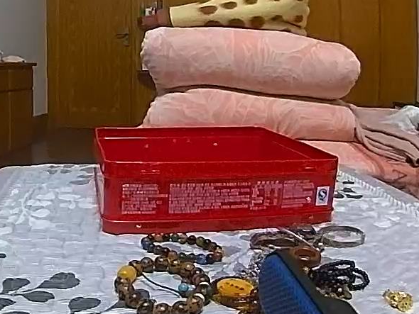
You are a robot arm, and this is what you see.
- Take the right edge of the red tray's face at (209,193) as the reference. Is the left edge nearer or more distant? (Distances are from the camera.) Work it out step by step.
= Normal (right, down, forward): (0.29, 0.19, -0.94)
Result: nearer
